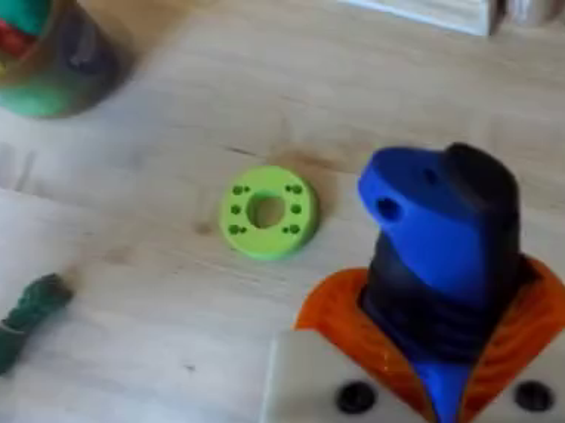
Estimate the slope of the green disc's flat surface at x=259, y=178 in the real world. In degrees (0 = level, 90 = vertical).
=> 6 degrees
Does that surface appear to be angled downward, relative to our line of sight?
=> no
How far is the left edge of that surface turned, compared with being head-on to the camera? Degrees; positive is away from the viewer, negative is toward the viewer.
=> 22
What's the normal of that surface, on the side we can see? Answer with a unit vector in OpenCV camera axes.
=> x=-0.33, y=-0.29, z=-0.90
